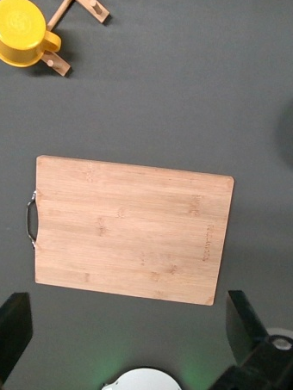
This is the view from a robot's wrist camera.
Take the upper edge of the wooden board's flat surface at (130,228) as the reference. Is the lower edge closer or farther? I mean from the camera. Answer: farther
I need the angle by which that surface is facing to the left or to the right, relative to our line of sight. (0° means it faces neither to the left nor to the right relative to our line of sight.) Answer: 8° left
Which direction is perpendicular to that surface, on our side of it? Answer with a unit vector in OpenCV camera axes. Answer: [-0.09, 0.26, -0.96]
